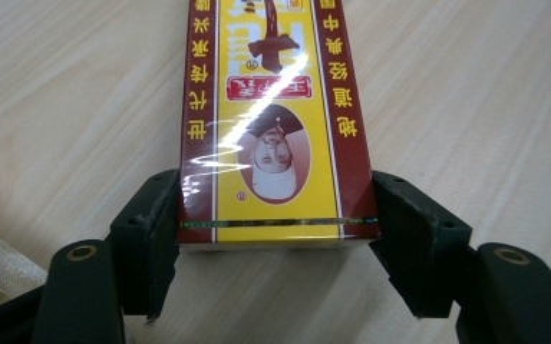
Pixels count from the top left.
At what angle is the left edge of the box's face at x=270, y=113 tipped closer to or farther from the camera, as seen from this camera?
Closer by 2 deg.
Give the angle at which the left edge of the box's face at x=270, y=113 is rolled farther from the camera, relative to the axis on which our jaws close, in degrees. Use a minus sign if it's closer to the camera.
2
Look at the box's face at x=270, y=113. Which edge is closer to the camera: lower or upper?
Lower.
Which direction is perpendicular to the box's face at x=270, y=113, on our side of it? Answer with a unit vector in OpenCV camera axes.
(0.05, -0.37, -0.93)
